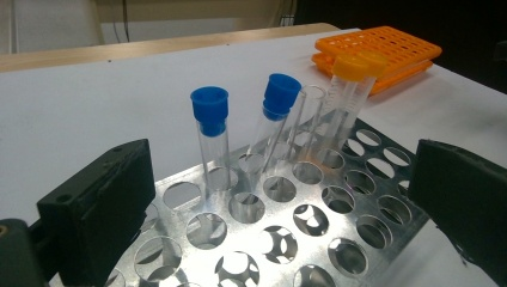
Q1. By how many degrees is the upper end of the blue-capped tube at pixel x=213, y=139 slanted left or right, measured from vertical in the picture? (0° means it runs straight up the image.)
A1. Left by 5°.

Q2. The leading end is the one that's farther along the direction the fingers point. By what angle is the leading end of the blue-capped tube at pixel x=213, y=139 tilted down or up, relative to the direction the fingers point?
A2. Down by 58°.

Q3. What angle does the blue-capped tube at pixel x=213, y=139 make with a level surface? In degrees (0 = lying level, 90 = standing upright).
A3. 80°.

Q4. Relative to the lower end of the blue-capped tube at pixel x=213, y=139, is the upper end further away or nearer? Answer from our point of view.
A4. Nearer.

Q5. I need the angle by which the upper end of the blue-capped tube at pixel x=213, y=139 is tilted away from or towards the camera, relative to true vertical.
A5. Towards the camera by 8°.

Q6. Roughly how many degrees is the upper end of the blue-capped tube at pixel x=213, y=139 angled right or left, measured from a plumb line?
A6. Left by 6°.

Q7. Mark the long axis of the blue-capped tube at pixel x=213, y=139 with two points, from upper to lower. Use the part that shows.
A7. x=208, y=87 and x=218, y=190

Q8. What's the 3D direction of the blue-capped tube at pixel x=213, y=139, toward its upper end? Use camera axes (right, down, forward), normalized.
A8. [0.06, -0.64, -0.77]

